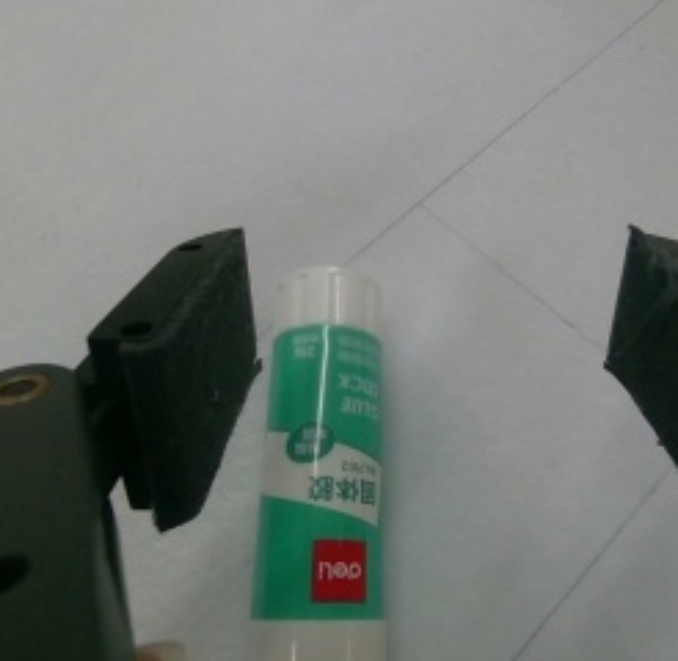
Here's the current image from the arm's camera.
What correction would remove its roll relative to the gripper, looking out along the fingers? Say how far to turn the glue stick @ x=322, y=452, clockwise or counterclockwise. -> Turn it 1° counterclockwise
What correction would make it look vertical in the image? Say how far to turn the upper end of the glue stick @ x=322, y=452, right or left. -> Turn it 3° left
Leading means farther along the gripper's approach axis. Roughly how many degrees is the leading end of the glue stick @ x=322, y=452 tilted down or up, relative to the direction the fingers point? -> 47° up
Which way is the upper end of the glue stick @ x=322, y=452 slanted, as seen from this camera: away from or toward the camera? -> Away
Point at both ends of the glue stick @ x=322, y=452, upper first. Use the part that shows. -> x=333, y=268 and x=310, y=660
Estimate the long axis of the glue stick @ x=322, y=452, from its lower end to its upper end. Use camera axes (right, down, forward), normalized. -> (0.05, -0.91, 0.42)
